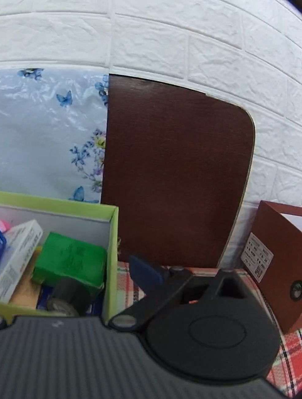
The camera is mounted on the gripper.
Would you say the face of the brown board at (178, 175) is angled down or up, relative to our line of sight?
Down
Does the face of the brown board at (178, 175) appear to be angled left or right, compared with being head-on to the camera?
Right
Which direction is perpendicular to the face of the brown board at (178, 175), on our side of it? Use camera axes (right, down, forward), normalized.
(0.20, 0.34, -0.92)
